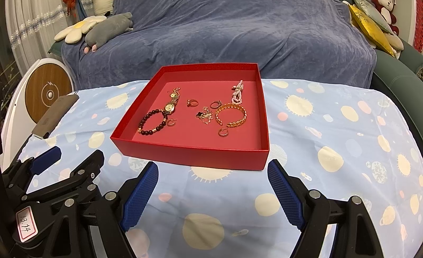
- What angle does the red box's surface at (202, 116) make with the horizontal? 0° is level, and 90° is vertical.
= 1 degree
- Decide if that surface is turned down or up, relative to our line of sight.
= Up
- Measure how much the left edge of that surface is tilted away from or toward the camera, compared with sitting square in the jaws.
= 6 degrees away from the camera
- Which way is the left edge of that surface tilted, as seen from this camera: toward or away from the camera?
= Away from the camera
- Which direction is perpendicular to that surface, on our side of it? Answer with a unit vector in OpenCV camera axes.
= x=-0.10, y=-0.66, z=-0.74
